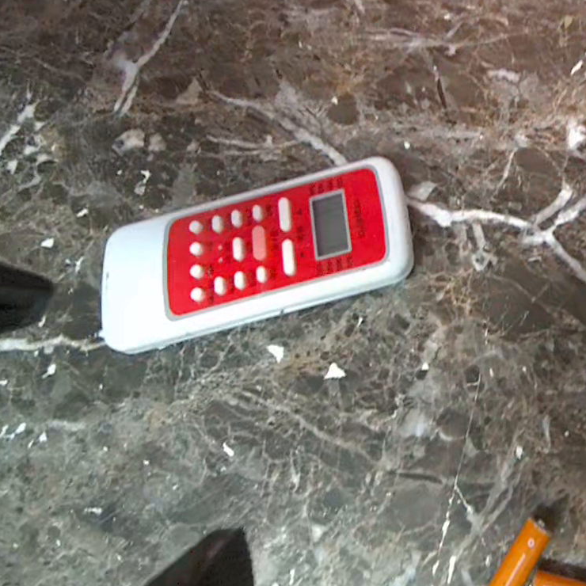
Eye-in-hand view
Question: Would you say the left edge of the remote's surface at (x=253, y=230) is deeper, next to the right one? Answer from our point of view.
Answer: yes

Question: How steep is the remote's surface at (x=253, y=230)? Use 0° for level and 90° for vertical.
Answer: 1 degree

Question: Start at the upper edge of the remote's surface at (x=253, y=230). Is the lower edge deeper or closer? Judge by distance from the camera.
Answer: closer

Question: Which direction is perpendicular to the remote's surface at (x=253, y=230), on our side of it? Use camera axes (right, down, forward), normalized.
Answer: (-0.44, -0.27, -0.86)

